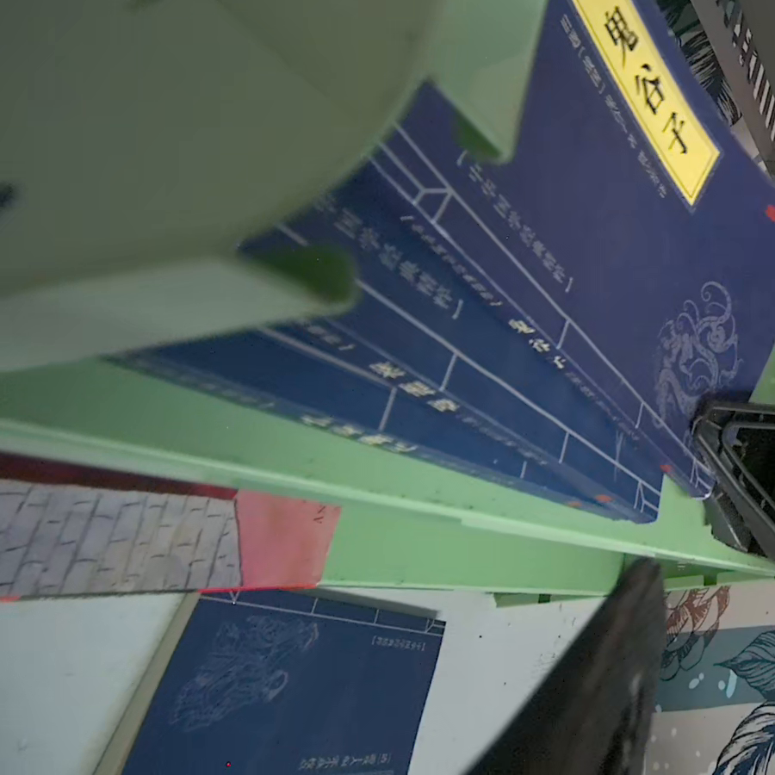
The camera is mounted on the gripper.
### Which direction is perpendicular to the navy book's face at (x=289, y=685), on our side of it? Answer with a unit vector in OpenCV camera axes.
(0.72, -0.11, -0.69)

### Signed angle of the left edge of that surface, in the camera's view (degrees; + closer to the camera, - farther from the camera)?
42

